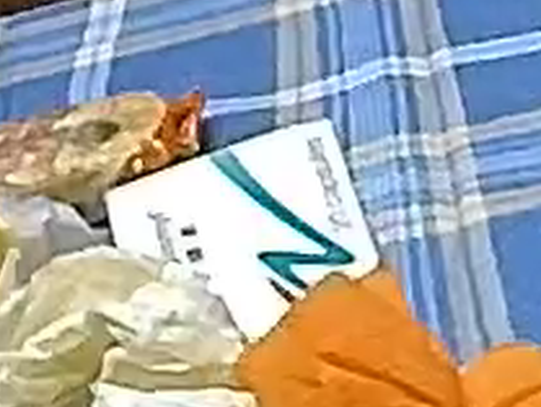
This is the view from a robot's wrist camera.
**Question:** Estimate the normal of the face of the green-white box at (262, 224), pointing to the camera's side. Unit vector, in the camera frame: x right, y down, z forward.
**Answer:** [-0.19, -0.64, -0.75]

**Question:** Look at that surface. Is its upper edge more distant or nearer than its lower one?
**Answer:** More distant.

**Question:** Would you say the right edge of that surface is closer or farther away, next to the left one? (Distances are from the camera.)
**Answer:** Closer.

